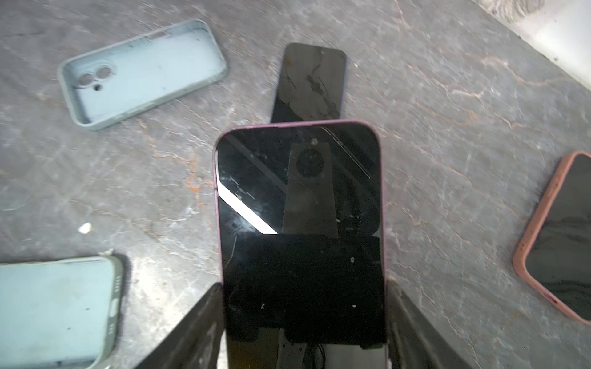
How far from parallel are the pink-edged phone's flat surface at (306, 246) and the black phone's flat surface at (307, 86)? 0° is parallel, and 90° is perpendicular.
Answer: 15 deg
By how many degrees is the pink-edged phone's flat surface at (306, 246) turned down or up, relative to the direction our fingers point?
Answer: 26 deg up
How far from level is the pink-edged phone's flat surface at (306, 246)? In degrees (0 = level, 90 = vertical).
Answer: 17 deg
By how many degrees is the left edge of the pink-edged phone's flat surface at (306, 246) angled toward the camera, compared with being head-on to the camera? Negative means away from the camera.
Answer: -2
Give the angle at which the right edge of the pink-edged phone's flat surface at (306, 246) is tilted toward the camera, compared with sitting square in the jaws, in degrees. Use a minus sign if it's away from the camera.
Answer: 3
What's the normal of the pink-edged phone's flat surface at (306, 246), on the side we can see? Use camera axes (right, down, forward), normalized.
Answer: [-0.08, 0.04, -1.00]
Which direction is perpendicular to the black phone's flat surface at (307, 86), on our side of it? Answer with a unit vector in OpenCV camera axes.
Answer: [0.00, -0.21, -0.98]
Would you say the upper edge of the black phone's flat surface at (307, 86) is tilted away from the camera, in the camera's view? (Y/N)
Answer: Y
